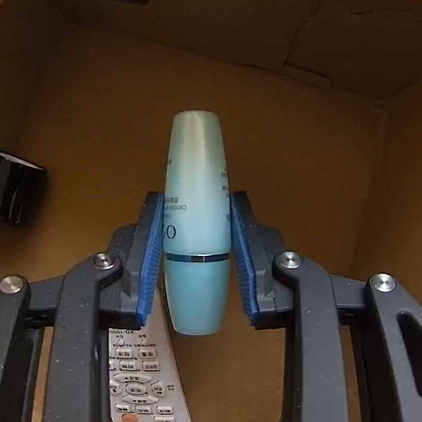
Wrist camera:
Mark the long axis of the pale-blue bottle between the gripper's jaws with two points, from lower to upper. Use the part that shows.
x=198, y=336 and x=196, y=110
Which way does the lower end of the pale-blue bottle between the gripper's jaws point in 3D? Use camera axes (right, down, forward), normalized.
x=0.01, y=1.00, z=-0.03
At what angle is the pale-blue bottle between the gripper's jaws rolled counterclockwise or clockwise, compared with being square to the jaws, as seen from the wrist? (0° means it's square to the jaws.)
counterclockwise by 1°
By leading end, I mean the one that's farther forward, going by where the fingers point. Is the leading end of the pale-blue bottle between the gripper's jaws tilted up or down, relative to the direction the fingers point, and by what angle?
up by 57°
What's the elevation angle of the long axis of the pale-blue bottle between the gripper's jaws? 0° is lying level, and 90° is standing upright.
5°
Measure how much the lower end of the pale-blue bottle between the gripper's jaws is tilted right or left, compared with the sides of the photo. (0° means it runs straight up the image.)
0°
